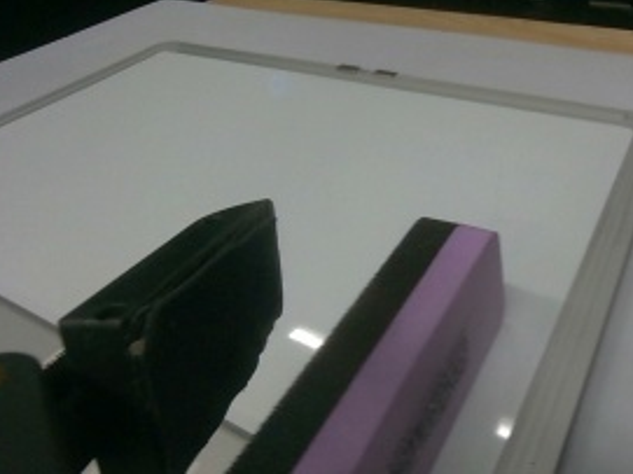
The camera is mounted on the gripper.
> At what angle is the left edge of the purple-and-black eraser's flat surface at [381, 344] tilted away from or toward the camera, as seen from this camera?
10 deg away
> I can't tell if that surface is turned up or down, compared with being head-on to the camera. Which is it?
up
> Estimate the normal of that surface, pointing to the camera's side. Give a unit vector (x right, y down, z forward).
[-0.20, -0.74, -0.64]
